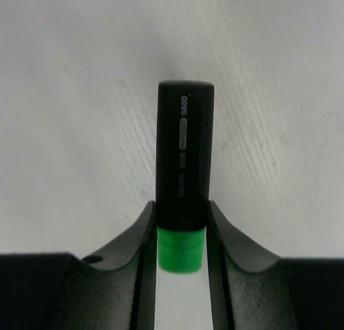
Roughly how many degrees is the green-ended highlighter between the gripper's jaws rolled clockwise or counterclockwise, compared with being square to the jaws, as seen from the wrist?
2° CW.

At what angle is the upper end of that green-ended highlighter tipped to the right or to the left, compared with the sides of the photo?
2° right.

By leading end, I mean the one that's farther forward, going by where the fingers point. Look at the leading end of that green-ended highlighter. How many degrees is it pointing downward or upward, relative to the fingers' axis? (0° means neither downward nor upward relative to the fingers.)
53° up.

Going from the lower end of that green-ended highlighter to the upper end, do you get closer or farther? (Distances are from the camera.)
Closer.

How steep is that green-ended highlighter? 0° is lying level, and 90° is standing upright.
3°.

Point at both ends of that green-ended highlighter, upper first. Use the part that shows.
(186, 80) and (179, 273)

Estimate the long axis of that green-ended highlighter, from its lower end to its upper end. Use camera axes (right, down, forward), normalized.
[0.02, -0.98, -0.21]

